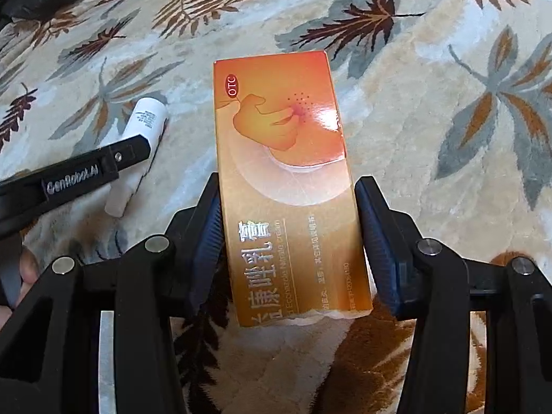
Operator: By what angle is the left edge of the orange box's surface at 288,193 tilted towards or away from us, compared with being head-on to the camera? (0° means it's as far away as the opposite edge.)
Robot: Towards by 2°.
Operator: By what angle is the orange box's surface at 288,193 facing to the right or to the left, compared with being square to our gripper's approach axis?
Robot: Right by 3°.
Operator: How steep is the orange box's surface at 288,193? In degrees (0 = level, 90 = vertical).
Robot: 27°.
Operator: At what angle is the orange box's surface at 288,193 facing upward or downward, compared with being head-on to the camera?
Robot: Up by 7°.
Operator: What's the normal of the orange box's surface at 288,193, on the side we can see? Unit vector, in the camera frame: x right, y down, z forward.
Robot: [0.01, -0.08, -1.00]
